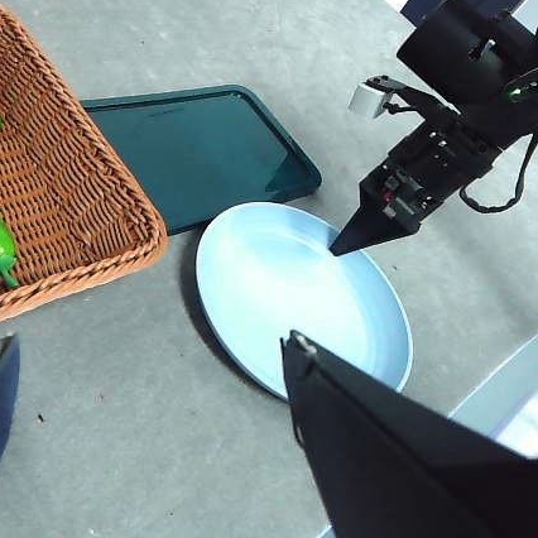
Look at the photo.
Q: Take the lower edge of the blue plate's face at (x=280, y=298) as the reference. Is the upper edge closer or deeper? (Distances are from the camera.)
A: Deeper.
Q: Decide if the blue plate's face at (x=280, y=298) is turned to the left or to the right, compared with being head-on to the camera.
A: Right.
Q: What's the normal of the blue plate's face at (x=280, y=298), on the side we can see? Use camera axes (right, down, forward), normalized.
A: [0.51, -0.55, -0.66]
